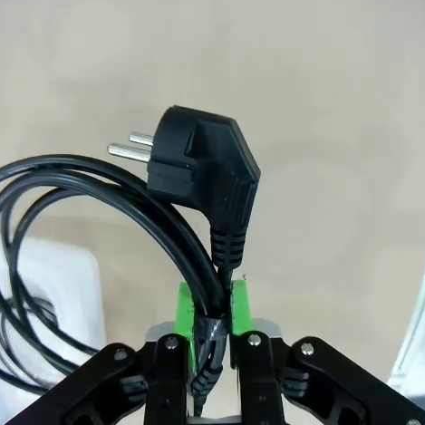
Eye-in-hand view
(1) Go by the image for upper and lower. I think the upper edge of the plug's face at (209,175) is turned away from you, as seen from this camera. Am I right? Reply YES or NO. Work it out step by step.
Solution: Normal (right, down, forward): (-0.19, 0.39, -0.90)
Result: NO
